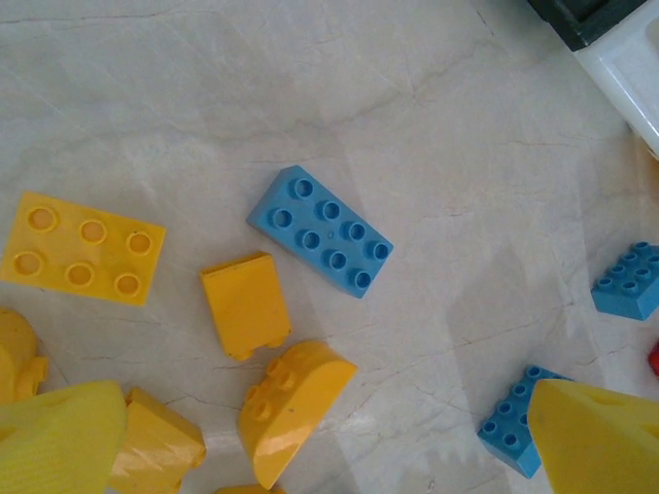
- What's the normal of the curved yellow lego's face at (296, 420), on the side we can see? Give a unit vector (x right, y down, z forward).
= x=0.41, y=0.08, z=-0.91
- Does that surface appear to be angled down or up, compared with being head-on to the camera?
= Down.
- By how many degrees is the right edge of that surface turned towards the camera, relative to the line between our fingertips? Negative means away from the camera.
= -23
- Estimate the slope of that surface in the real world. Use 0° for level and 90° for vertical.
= 0°.
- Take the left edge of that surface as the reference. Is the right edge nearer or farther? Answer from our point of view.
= Farther.
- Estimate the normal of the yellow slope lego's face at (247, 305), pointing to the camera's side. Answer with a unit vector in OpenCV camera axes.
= x=0.40, y=0.09, z=-0.91
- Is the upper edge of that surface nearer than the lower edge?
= Yep.
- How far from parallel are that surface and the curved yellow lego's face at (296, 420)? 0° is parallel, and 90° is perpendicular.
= 1°.
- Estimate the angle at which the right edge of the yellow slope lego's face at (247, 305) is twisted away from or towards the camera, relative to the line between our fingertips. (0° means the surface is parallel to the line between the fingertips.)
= Away by 23°.
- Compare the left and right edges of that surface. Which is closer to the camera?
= Left.
